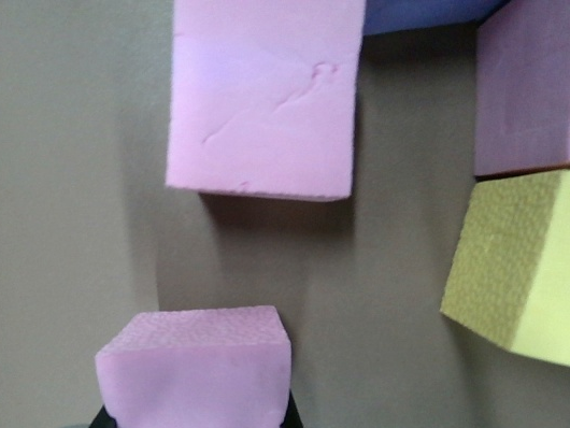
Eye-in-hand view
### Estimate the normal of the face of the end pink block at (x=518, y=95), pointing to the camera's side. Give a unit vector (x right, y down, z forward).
[-1.00, 0.03, -0.04]

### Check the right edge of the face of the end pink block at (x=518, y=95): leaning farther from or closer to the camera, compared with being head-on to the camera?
Closer

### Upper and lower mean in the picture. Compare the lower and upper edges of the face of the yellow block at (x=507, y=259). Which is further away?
Upper

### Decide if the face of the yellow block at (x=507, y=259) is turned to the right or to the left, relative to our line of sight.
Left

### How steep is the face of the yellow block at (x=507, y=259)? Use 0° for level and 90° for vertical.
90 degrees

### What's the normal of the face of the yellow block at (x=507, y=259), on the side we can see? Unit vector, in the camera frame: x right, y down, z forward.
[-0.98, -0.20, -0.03]

